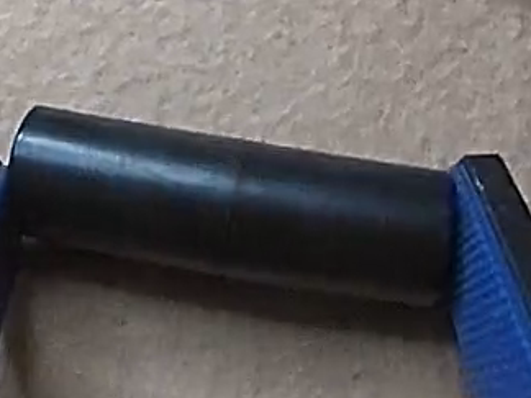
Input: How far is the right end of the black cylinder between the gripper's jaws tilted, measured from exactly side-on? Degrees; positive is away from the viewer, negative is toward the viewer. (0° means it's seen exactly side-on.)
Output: -6
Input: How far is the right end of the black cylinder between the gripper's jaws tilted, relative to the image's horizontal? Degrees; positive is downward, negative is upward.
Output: 10
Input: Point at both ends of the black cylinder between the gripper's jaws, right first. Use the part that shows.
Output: (455, 246) and (6, 167)
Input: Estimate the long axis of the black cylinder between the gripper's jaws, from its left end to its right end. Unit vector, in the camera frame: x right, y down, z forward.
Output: (0.98, 0.17, -0.06)
